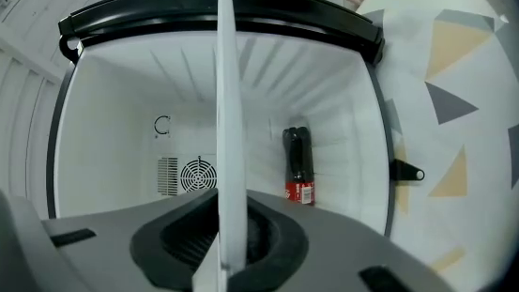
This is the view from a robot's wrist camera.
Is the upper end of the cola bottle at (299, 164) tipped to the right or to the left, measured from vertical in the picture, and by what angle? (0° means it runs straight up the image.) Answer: 3 deg left.
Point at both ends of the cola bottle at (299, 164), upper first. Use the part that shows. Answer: (296, 126) and (300, 204)
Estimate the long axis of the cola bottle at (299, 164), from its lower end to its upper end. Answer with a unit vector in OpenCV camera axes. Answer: (-0.02, -0.99, 0.17)
